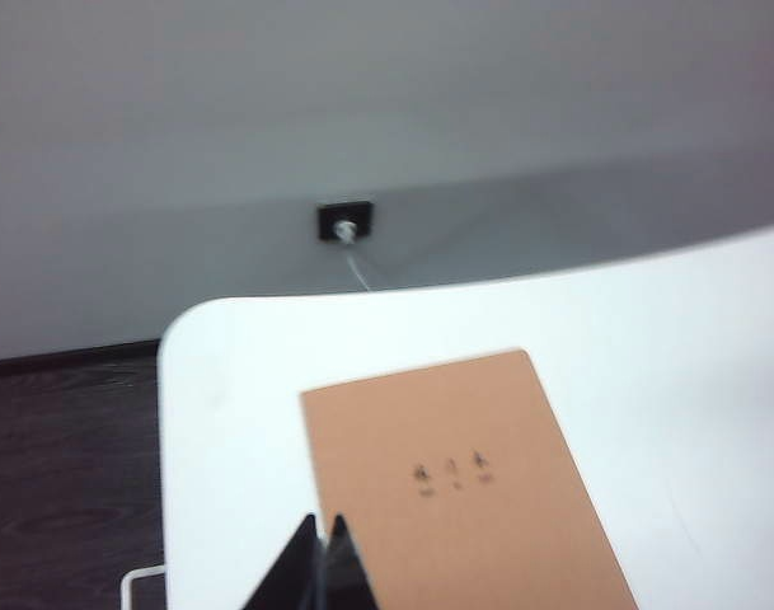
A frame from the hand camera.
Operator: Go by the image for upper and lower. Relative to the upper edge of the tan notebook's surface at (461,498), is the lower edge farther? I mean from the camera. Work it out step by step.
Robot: Normal (right, down, forward): x=0.08, y=-0.55, z=-0.83
Result: no
